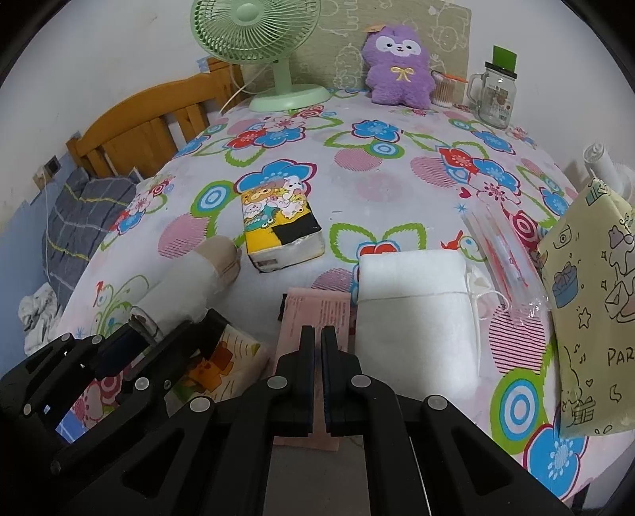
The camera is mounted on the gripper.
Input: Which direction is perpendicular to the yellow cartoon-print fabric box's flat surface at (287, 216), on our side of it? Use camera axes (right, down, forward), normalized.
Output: x=-0.06, y=-0.60, z=-0.80
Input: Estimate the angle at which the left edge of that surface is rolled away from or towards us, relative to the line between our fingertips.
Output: away from us by 4°
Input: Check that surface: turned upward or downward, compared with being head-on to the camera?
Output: upward
